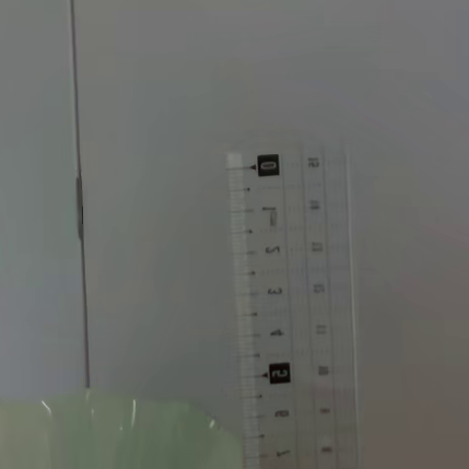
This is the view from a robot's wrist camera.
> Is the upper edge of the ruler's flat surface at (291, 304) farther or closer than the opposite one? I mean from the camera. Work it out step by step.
Normal (right, down, forward): [-0.55, 0.16, -0.82]
Result: Closer.
